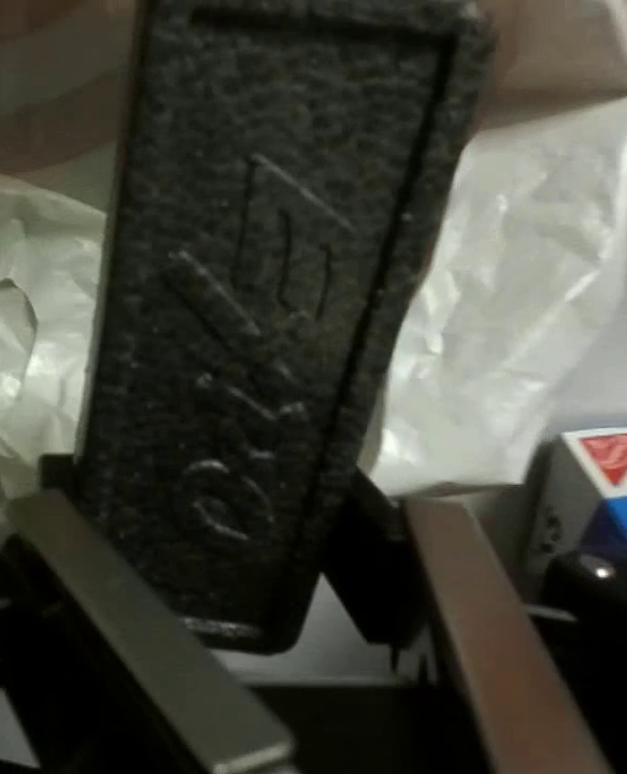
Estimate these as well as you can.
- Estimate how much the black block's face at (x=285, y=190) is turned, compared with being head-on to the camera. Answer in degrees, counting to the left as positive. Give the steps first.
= Normal (right, down, forward): (0.19, 0.48, -0.86)
Result: -10
